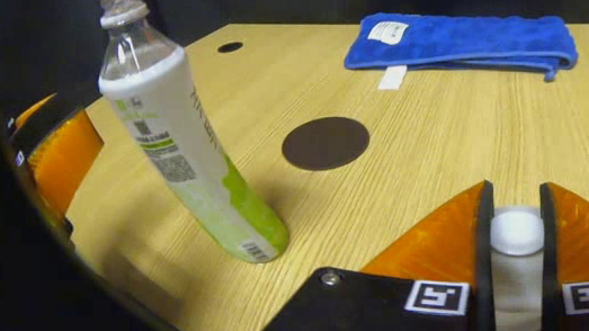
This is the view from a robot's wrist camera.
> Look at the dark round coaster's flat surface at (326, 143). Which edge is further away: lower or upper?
the upper edge
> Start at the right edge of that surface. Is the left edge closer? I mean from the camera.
no
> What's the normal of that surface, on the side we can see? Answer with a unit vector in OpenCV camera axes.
(-0.27, -0.73, -0.63)
